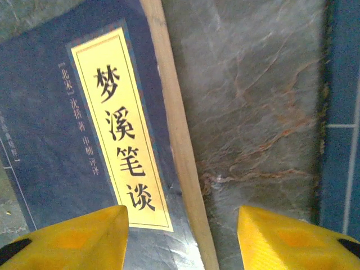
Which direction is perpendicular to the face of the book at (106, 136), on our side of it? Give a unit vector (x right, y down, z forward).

(-0.37, 0.29, -0.88)

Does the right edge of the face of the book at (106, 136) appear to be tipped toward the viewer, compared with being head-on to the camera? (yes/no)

yes

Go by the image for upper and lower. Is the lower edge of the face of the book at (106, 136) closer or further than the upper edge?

further

